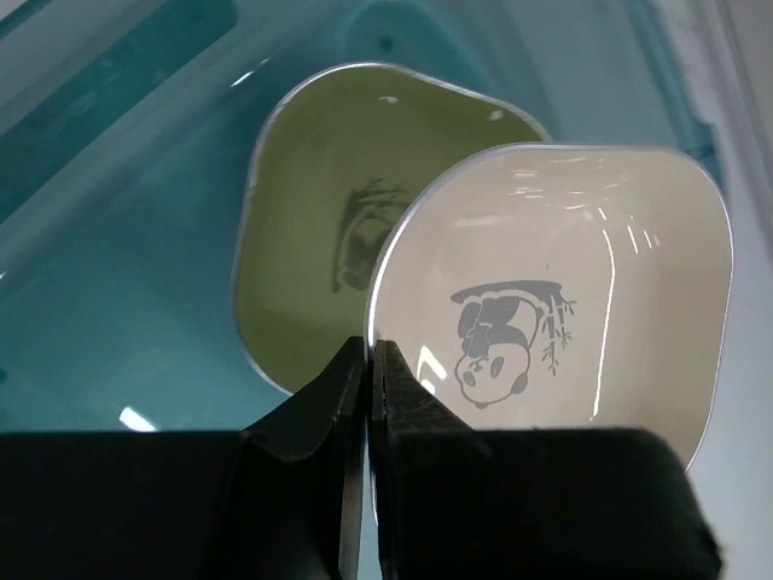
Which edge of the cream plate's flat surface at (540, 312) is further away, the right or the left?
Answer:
The right edge.
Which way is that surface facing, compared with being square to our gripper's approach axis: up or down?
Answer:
Up.
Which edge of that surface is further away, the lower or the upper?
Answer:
The lower edge.
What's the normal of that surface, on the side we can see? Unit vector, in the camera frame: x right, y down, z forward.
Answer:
[0.24, 0.21, -0.95]
